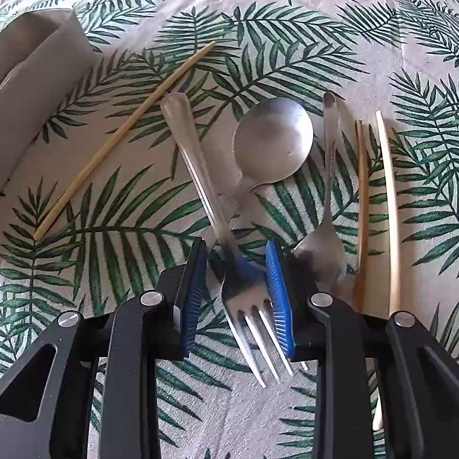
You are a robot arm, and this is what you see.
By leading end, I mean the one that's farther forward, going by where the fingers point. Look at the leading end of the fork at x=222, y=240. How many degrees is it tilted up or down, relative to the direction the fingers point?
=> up by 49 degrees
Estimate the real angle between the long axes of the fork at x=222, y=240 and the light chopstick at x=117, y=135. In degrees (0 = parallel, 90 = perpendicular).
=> 53 degrees
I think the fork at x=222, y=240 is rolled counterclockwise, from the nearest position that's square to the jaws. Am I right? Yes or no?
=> yes
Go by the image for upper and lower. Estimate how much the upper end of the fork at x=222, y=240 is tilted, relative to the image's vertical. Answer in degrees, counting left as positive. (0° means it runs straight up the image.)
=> 19
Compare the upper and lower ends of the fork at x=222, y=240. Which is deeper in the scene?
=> upper
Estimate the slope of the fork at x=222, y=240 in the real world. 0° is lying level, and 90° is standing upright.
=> 0 degrees
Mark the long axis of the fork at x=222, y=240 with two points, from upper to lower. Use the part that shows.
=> x=175, y=92 and x=275, y=383
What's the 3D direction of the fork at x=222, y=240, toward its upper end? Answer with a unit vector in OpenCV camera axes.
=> x=-0.32, y=-0.91, z=0.27
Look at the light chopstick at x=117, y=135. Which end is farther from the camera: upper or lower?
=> upper
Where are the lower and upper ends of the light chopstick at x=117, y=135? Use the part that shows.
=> x=35, y=241 and x=214, y=41
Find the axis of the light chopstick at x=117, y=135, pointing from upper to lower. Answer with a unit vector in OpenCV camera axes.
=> x=-0.57, y=0.81, z=-0.17
